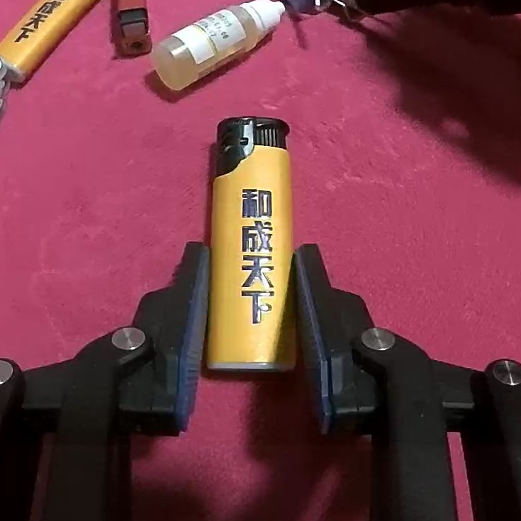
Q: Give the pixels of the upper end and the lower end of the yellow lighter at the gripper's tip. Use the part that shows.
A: (251, 117) and (249, 370)
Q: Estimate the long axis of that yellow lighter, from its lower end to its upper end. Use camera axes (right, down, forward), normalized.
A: [0.00, -0.94, 0.34]
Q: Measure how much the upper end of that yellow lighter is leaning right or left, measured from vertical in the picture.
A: 0 degrees.
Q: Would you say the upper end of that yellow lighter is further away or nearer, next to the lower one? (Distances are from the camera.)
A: Further away.
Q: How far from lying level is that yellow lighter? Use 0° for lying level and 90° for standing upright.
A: 1 degree.
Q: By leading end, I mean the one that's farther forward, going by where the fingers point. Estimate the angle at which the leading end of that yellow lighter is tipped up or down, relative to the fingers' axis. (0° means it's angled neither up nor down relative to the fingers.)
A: 41 degrees up.
